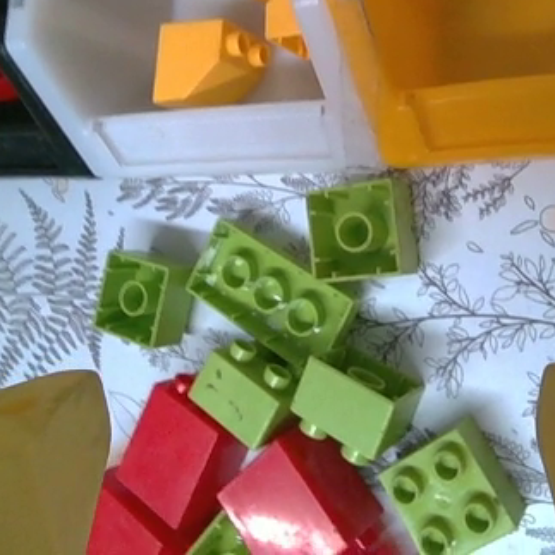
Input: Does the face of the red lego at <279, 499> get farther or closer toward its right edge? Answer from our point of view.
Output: closer
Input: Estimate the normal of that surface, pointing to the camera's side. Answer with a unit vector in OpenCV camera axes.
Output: [-0.46, 0.06, -0.89]
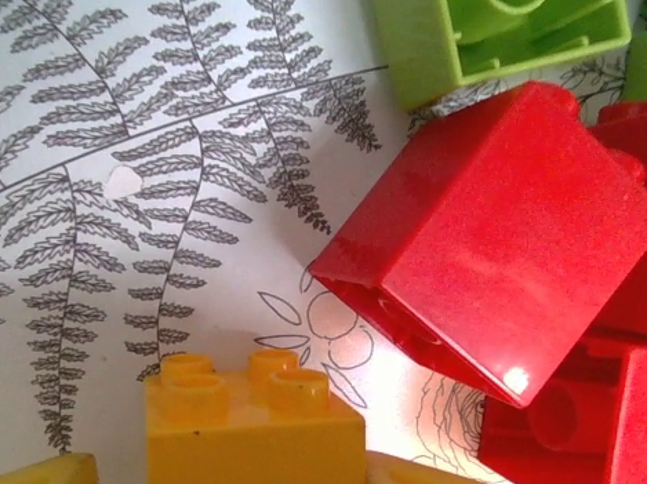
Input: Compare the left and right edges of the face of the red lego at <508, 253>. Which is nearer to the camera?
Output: left
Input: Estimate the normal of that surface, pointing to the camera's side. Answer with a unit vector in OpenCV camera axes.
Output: [0.31, -0.01, -0.95]
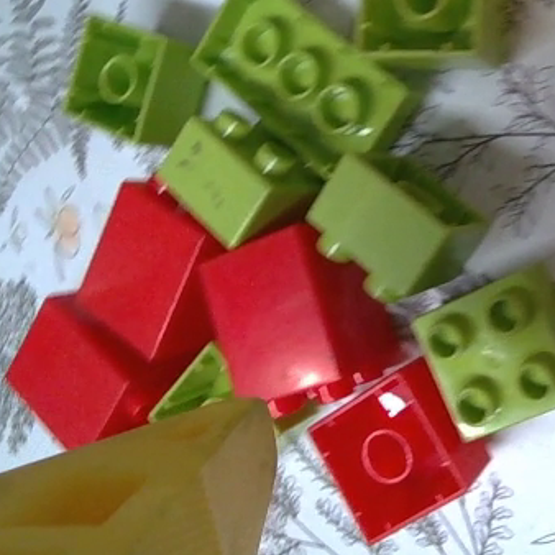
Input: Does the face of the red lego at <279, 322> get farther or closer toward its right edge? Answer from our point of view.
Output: closer
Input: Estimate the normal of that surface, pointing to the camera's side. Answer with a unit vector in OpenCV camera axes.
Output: [-0.57, 0.12, -0.81]
